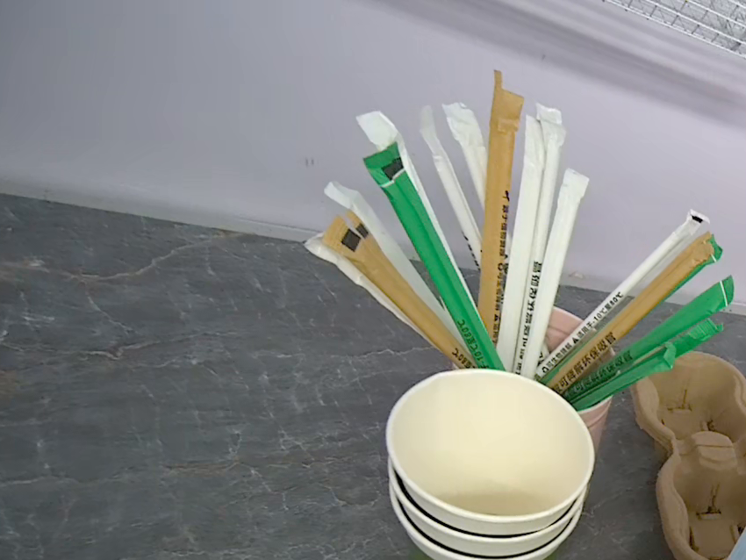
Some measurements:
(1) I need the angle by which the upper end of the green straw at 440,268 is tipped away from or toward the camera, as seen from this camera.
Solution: 32° toward the camera.
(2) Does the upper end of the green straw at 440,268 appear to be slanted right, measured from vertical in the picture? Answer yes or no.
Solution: No.
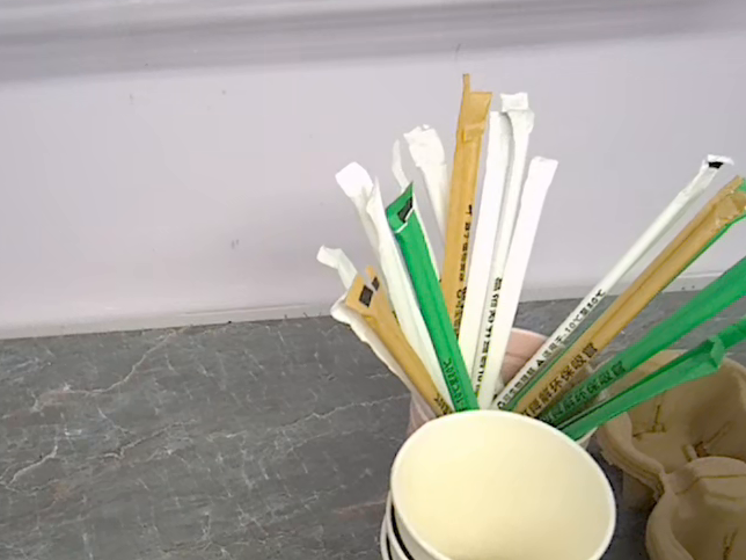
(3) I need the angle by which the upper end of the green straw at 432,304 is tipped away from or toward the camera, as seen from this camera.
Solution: 36° toward the camera.
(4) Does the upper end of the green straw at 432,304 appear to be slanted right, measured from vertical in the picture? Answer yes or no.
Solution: No.
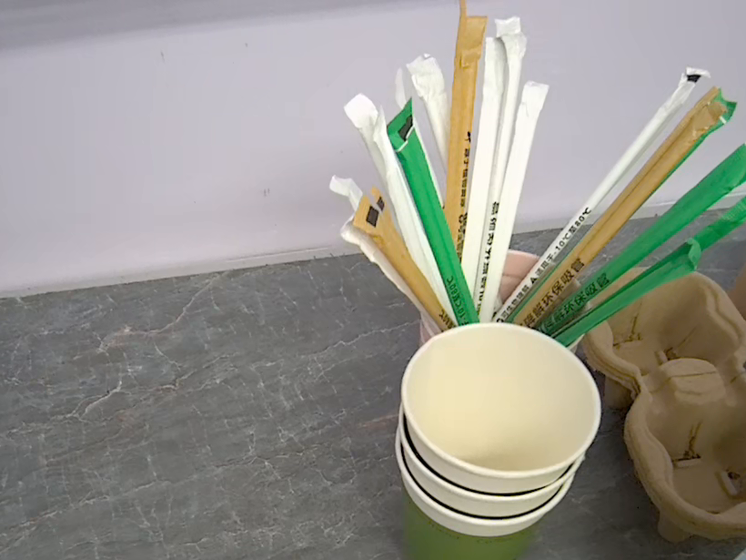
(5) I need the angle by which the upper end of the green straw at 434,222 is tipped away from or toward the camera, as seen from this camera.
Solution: 34° toward the camera.
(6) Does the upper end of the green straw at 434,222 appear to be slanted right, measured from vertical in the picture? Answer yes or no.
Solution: No.
